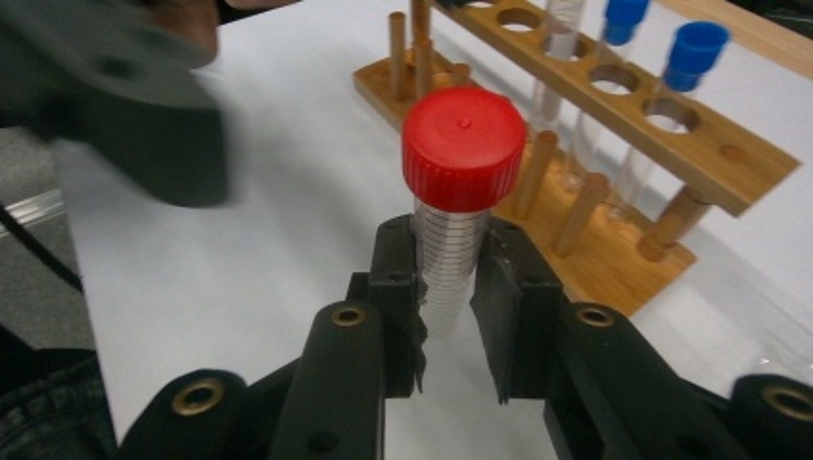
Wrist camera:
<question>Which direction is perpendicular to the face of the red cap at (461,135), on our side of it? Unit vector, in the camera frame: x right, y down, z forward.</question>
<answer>(-0.05, -0.49, -0.87)</answer>
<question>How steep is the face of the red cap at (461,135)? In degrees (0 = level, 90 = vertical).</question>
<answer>5 degrees.</answer>
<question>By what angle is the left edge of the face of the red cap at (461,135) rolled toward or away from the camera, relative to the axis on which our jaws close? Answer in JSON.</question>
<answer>{"direction": "away", "degrees": 3}</answer>
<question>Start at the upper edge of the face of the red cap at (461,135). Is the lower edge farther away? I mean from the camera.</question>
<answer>No.</answer>
